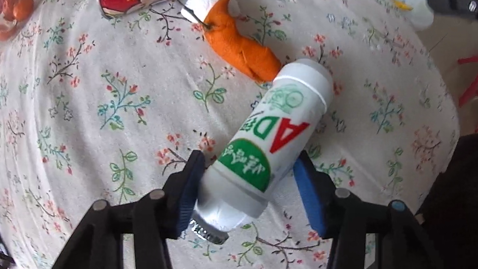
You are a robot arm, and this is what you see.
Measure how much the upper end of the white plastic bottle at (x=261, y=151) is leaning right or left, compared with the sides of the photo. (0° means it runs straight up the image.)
34 degrees right
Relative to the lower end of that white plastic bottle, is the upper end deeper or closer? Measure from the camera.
deeper
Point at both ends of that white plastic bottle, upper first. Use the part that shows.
(x=317, y=62) and (x=199, y=236)
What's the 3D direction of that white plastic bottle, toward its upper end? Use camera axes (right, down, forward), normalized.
[0.58, -0.80, 0.18]
